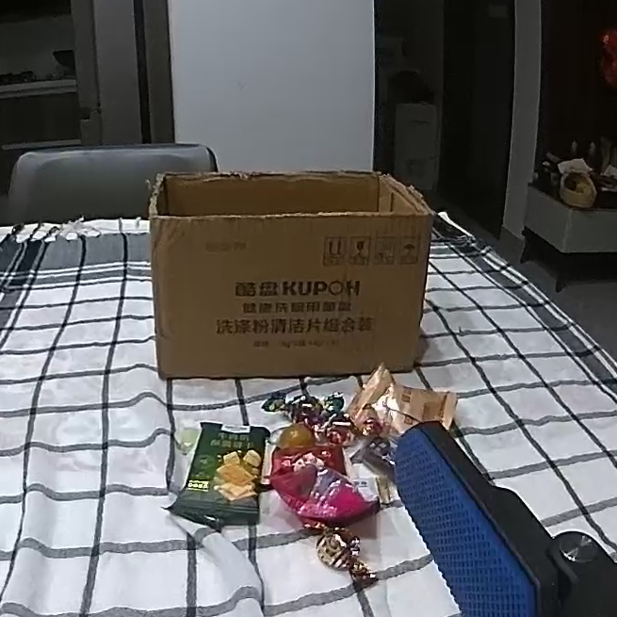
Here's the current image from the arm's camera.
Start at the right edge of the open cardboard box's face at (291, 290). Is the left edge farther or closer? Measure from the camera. Closer.
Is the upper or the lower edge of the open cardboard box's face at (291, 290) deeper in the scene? Lower.
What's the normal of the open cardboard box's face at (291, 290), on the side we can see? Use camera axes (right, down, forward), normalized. [0.15, 0.47, -0.87]
